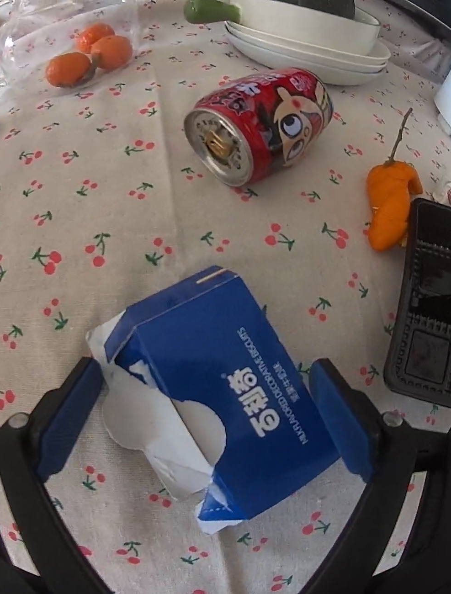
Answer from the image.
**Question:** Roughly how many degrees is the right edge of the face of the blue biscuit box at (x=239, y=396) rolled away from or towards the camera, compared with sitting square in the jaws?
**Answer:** 8 degrees away from the camera

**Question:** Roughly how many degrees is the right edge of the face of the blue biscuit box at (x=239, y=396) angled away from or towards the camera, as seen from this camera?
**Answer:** 15 degrees away from the camera

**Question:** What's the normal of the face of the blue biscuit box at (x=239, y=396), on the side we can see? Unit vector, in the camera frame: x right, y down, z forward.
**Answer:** (0.21, -0.31, -0.93)

